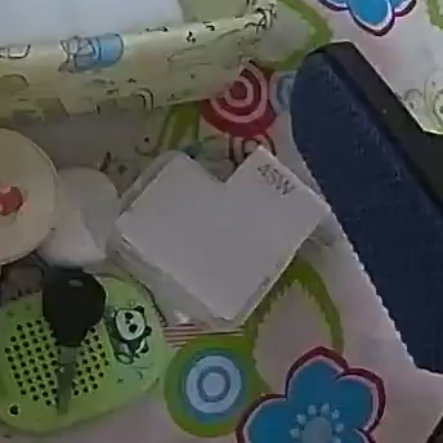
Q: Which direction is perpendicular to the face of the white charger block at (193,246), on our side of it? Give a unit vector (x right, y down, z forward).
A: x=0.34, y=-0.22, z=-0.91
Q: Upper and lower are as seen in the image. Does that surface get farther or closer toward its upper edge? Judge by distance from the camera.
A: farther
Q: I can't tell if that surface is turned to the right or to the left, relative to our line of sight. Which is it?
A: right
